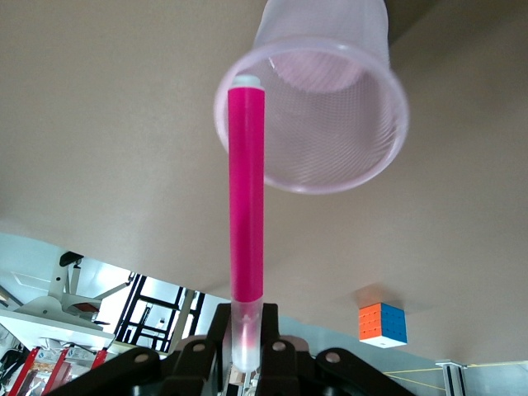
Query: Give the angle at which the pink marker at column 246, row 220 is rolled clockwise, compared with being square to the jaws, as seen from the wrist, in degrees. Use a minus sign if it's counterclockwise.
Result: 2
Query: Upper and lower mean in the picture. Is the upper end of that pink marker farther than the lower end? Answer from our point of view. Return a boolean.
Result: false
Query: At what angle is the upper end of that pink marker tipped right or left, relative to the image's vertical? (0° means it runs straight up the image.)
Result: 0°
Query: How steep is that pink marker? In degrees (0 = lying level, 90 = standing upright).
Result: 35°
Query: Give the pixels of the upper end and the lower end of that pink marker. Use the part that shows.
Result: column 246, row 75 and column 246, row 372
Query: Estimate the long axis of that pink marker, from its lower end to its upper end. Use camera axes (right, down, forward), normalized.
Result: x=0.02, y=-0.95, z=-0.32
